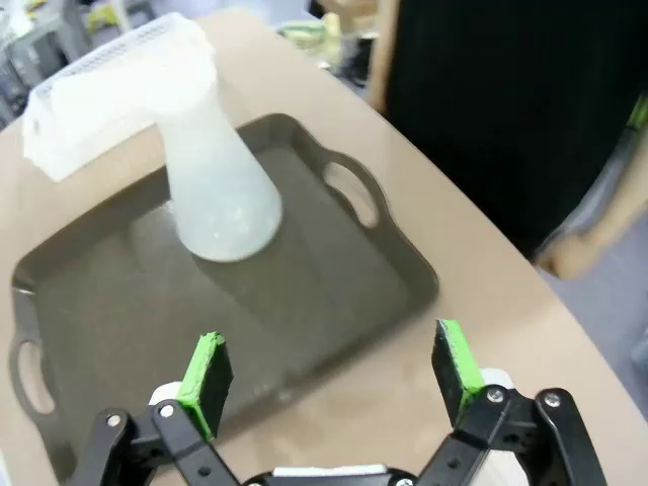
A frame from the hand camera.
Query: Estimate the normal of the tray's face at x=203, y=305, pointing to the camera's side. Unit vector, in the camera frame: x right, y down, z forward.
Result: [-0.04, -0.49, -0.87]
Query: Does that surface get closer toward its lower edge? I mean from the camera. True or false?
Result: true
